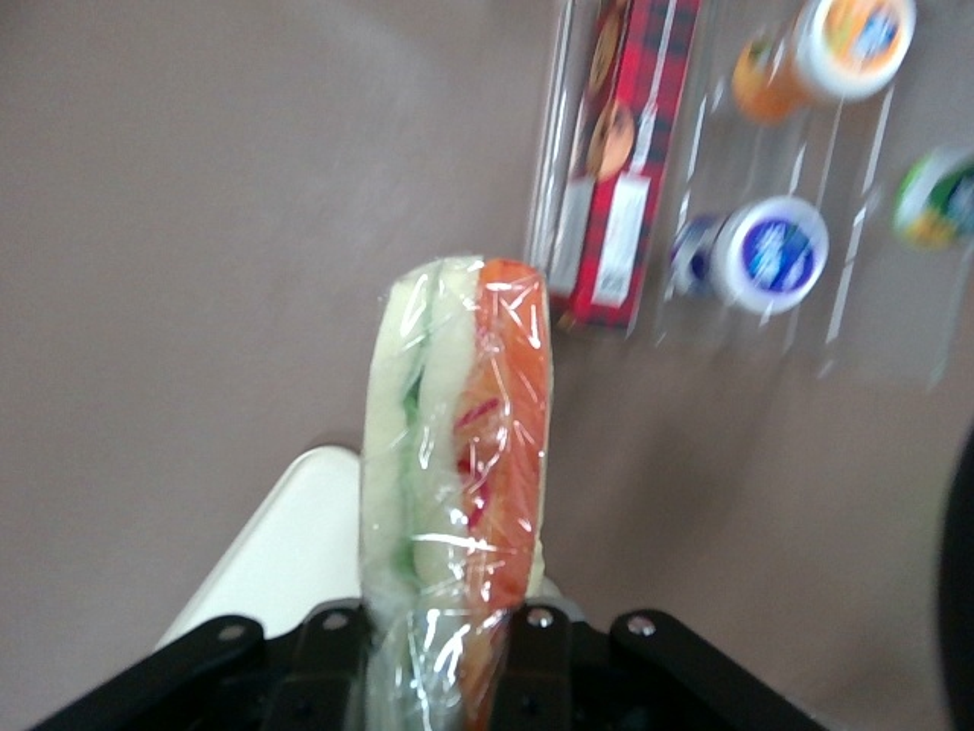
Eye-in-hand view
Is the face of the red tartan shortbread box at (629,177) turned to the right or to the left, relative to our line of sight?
Right
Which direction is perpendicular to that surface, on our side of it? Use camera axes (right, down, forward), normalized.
x=0.10, y=0.18, z=-0.98
